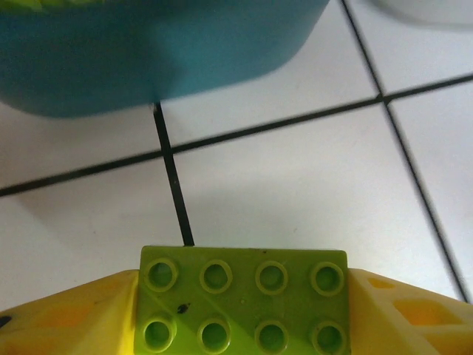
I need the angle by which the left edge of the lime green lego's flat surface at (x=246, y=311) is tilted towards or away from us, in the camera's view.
Towards by 2°.
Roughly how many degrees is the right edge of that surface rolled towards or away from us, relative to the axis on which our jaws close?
0°.
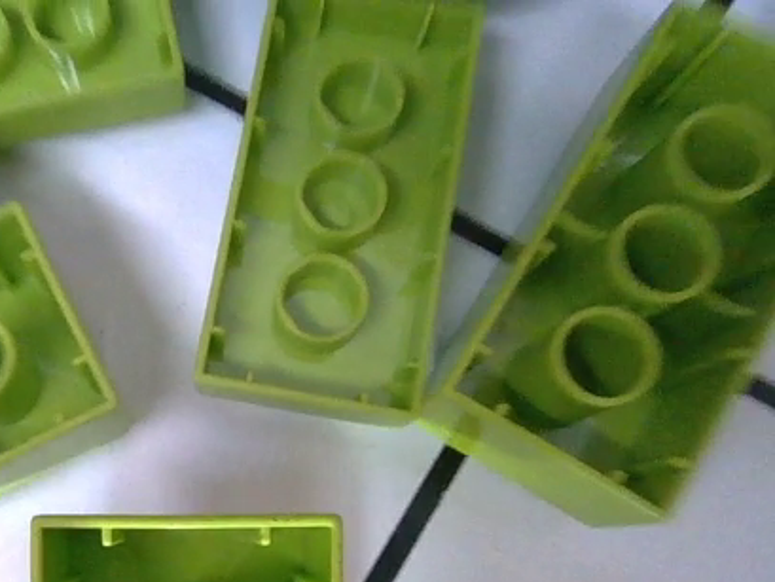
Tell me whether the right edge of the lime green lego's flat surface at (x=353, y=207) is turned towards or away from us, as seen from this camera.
Away.
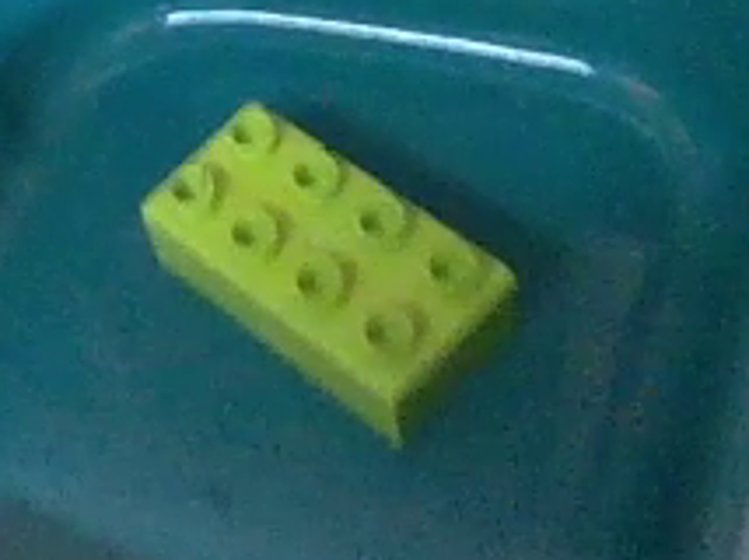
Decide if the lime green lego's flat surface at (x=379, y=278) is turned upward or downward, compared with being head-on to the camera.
Up.
